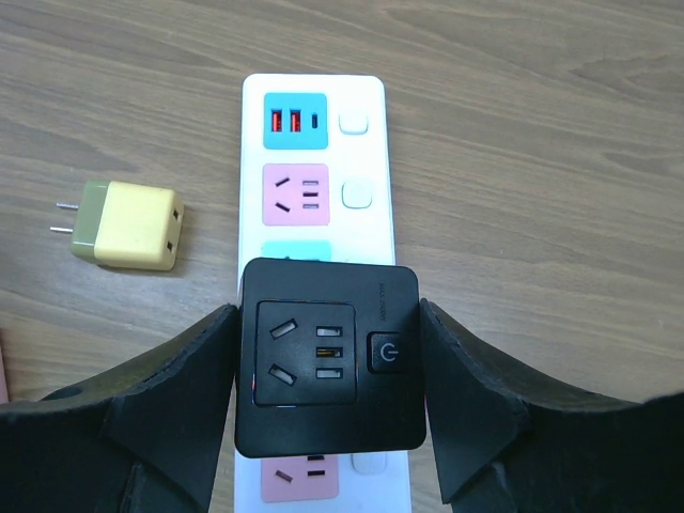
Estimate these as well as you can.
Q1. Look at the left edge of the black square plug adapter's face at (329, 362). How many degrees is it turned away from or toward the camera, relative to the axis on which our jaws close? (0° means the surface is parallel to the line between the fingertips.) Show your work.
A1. Normal (right, down, forward): [0.24, -0.29, -0.93]
Line between the fingertips: [1.00, -0.01, -0.01]
Result: 15° toward

